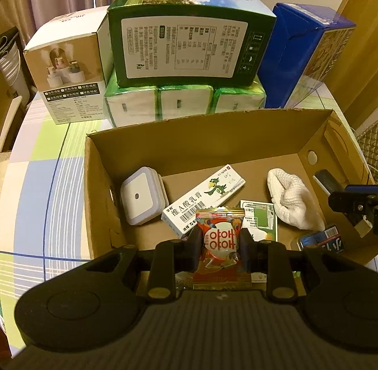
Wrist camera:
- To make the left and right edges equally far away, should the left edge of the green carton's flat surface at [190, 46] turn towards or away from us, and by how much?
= turn it away from us by 3°
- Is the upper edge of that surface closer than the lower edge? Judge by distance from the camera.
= yes
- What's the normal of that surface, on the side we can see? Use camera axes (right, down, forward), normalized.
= (0.09, 0.91, -0.41)
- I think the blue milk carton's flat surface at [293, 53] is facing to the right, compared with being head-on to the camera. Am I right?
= no
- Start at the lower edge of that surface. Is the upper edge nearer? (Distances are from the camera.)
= yes
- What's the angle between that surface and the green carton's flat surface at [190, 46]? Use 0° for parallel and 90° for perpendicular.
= 50°
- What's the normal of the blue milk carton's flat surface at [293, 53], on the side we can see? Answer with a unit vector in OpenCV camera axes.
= (-0.70, 0.63, -0.34)
